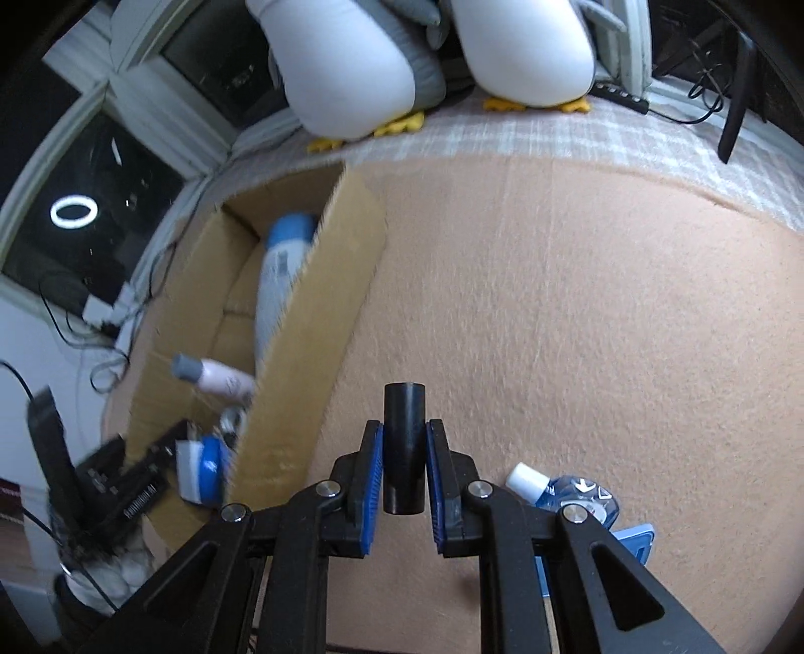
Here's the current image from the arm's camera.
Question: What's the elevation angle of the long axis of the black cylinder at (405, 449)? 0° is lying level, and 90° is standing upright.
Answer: 10°

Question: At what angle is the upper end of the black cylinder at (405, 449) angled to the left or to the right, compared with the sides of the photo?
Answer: 2° right

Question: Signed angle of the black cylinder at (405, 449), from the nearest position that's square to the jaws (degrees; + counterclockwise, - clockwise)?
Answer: -2

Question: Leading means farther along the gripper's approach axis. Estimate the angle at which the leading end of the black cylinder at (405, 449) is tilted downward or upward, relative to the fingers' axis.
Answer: 66° up

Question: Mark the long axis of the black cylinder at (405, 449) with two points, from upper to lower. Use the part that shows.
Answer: (407, 382) and (403, 515)

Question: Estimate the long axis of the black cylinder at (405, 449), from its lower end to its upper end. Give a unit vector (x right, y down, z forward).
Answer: (0.03, -0.97, 0.23)

